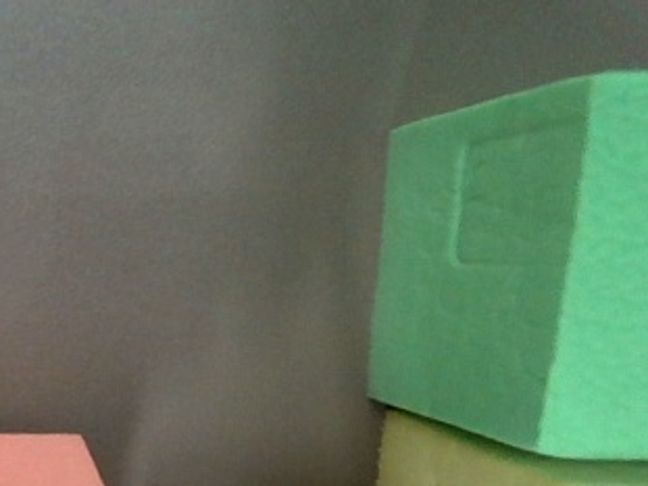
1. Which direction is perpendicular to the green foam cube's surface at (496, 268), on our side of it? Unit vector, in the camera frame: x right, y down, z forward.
(-0.91, -0.06, -0.40)
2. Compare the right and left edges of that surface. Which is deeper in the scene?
Left.
